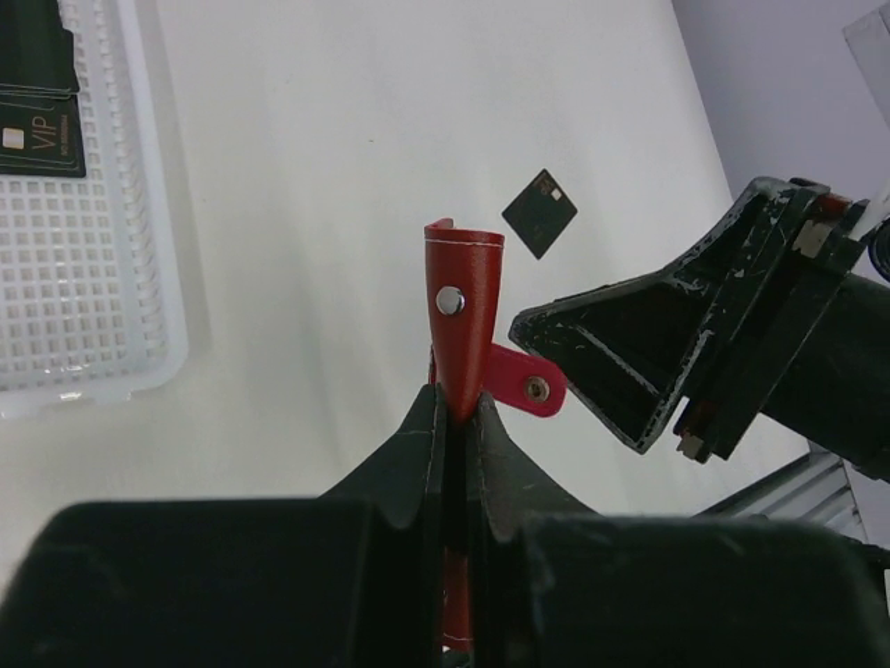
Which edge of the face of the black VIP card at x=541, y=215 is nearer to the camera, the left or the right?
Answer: The left edge
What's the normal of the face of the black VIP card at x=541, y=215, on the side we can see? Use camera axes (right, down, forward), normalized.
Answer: [0.52, -0.23, -0.82]
